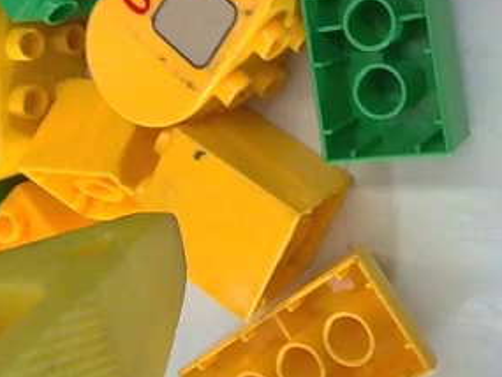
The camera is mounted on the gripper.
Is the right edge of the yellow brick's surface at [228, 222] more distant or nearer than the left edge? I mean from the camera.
Nearer.

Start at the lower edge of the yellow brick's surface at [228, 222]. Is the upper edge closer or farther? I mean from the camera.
Closer.

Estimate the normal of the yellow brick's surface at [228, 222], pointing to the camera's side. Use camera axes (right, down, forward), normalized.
(-0.50, 0.27, -0.83)

